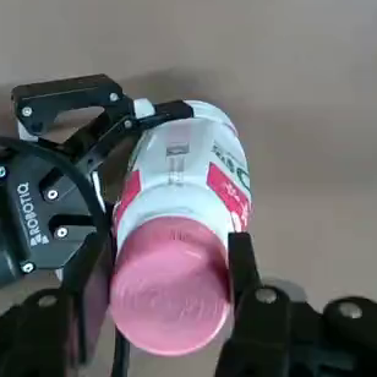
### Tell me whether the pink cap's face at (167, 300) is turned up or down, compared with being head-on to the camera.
down

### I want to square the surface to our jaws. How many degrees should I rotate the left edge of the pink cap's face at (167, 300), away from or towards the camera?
0 degrees

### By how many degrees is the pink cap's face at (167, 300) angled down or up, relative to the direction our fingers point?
13 degrees up

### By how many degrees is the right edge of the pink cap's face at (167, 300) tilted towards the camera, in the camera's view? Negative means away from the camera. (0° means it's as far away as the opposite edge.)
4

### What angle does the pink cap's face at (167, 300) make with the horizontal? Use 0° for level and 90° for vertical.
8 degrees

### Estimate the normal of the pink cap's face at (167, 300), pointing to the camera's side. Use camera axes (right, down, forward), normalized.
[-0.02, 0.11, -0.99]

